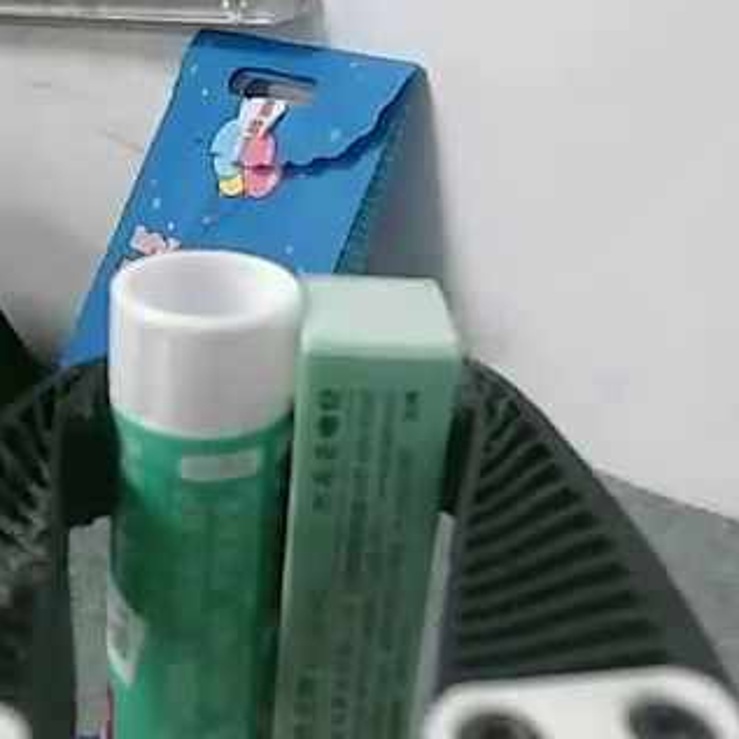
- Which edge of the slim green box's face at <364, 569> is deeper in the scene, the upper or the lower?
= Lower
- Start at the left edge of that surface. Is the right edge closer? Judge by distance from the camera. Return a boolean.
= False
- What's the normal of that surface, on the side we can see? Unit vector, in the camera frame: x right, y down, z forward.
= x=0.16, y=0.47, z=-0.87
